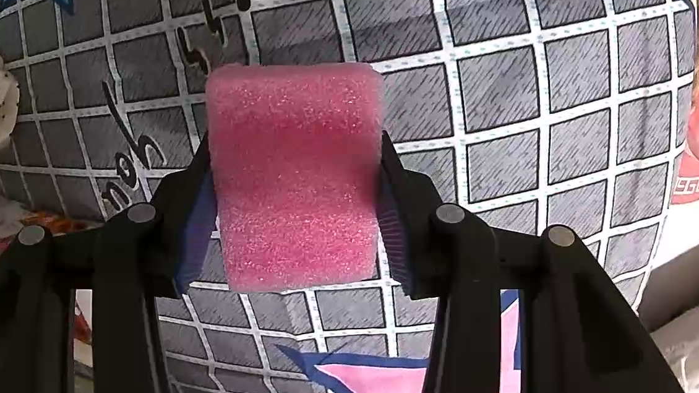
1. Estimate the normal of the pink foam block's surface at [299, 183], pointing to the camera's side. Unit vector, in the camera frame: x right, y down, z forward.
(0.19, 0.39, -0.90)
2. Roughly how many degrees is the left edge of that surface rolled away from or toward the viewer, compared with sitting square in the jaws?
Toward by 3 degrees
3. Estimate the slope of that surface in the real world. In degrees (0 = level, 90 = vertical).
17 degrees
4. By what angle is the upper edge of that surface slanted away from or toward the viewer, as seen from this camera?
Toward by 21 degrees
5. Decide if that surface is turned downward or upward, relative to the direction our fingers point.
Up
